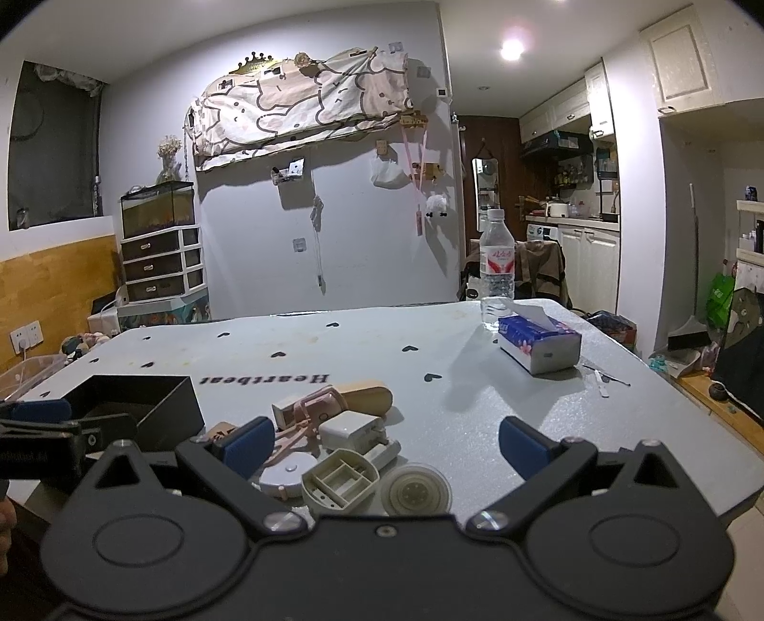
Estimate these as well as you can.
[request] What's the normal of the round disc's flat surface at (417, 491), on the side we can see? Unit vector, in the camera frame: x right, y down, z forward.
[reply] x=-0.20, y=-0.16, z=-0.97
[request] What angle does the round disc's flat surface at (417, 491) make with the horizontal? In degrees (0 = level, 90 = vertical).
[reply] 64 degrees.
